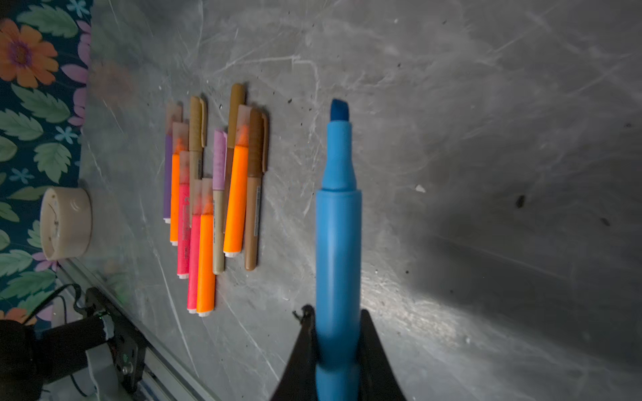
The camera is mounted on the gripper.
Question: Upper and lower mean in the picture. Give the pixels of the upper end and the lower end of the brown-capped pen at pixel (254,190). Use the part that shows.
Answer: (260,109) and (249,270)

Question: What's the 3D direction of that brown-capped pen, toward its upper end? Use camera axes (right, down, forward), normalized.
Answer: x=0.08, y=-0.99, z=-0.07

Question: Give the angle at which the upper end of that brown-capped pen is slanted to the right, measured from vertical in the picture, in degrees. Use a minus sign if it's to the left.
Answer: 4

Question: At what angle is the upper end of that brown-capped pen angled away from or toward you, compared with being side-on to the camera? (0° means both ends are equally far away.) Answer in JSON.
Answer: {"direction": "toward", "degrees": 3}

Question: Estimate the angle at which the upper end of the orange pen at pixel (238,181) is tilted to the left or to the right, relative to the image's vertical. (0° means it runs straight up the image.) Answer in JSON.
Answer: {"direction": "right", "degrees": 5}

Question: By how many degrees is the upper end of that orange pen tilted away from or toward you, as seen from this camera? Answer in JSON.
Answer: {"direction": "toward", "degrees": 1}

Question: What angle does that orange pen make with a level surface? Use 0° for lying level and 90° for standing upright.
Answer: 0°.

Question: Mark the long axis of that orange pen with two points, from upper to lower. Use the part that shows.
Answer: (245,105) and (232,257)

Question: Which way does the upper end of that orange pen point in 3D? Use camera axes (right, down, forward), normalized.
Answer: x=0.10, y=-0.99, z=-0.05

